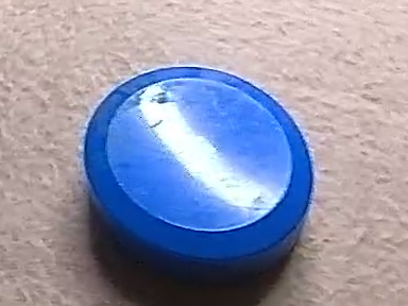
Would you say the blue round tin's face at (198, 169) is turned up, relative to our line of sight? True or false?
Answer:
True
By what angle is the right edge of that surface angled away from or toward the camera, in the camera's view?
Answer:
Away by 2°
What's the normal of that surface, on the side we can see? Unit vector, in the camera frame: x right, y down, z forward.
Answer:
(0.04, -0.58, -0.82)
